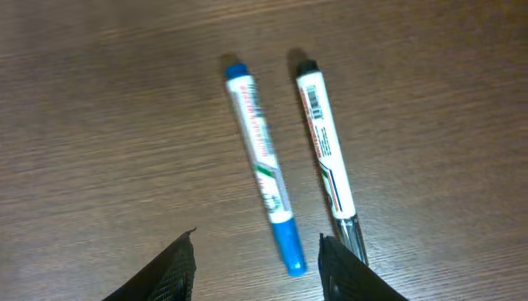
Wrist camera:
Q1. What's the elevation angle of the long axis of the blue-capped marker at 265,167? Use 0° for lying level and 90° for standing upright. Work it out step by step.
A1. Ends: upper 235,64; lower 297,276
Axis, lower to upper (right, down, forward): [-0.28, -0.95, -0.14]
Up: [0.06, 0.08, -0.99]
Result: 2°

